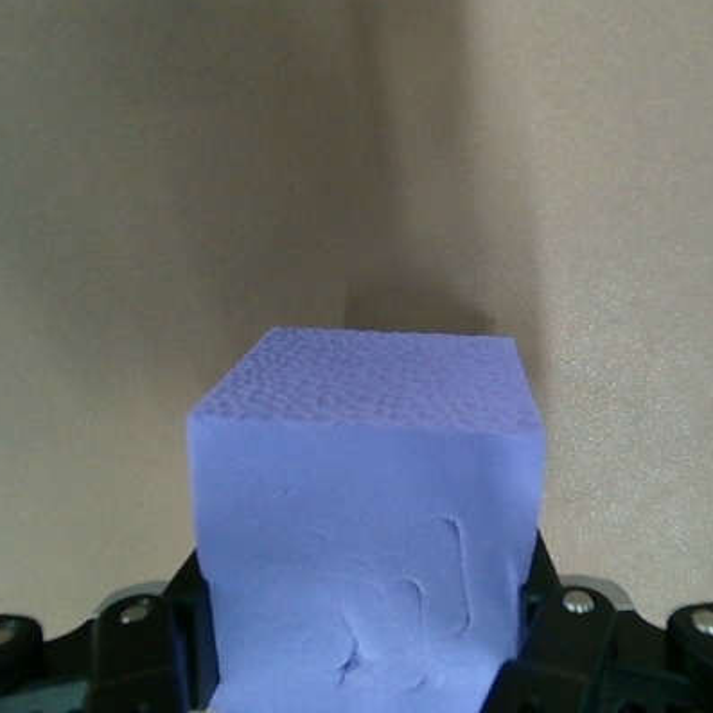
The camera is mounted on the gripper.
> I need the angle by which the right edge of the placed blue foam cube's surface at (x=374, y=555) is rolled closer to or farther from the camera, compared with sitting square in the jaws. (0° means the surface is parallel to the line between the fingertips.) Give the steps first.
Normal (right, down, forward): x=-0.14, y=0.29, z=-0.95
Line between the fingertips: x=1.00, y=-0.01, z=-0.09
Result: 4° closer
